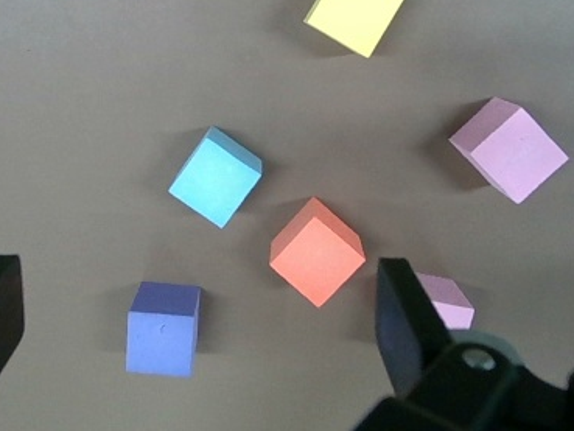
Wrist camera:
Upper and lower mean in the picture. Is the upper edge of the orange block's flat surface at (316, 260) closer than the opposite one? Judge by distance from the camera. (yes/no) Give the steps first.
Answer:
Normal (right, down, forward): [0.02, 0.32, -0.95]
Result: yes
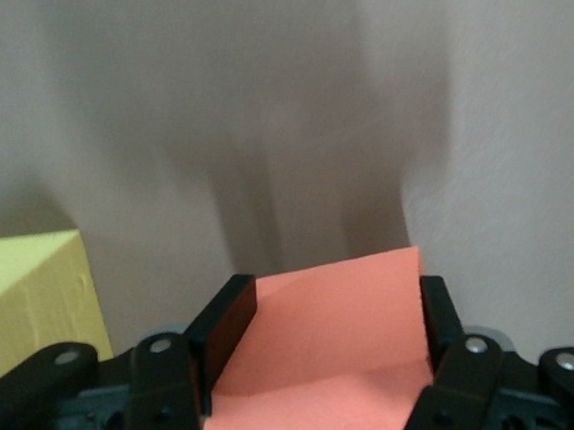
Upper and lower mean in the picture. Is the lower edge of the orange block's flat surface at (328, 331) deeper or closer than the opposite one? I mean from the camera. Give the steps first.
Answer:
Normal (right, down, forward): [-0.28, -0.89, -0.37]
Result: closer
